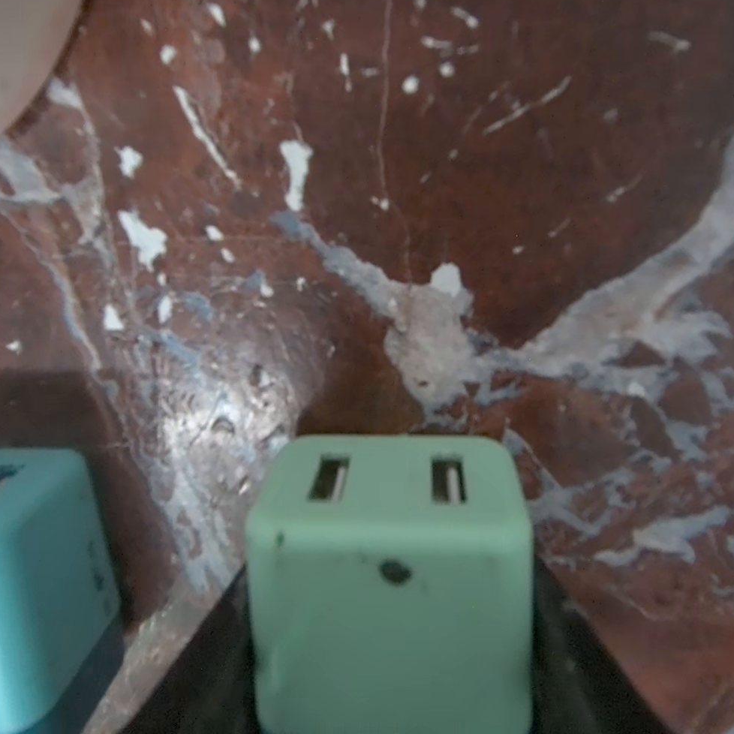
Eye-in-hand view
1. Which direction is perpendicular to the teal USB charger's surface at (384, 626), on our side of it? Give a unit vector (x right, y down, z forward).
x=-0.08, y=0.31, z=-0.95
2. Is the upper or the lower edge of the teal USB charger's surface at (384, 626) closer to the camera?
upper
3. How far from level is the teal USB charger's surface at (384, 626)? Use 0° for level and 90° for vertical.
6 degrees
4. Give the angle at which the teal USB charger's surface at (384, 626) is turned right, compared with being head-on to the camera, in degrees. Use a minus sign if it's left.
-4
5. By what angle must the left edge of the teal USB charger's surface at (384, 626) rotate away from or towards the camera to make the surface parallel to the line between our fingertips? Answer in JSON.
{"turn": "towards", "degrees": 3}
